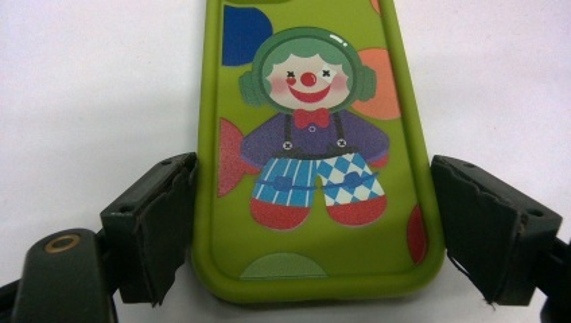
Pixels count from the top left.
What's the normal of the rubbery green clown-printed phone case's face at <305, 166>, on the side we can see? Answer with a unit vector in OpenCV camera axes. [0.01, -0.31, -0.95]
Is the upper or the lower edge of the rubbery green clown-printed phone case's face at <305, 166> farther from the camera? upper
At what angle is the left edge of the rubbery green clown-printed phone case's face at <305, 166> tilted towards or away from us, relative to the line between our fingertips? 1° towards
